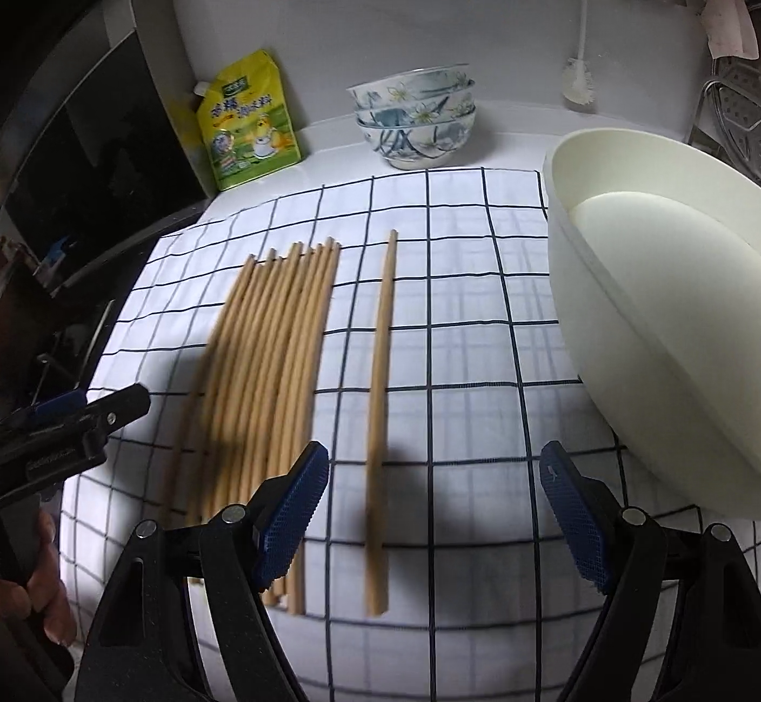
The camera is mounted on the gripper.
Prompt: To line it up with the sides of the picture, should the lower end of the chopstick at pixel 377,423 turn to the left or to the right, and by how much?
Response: Turn it 3 degrees to the right.

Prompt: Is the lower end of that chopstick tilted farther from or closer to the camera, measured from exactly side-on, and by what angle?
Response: 28 degrees closer to the camera.

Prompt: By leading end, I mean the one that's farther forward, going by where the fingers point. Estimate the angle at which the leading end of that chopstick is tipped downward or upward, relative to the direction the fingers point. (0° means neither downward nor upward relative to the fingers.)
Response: 46 degrees upward.

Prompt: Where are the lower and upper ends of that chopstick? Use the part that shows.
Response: 375,616 and 392,230

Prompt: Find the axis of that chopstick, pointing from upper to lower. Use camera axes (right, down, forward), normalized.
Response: x=-0.06, y=0.85, z=-0.52

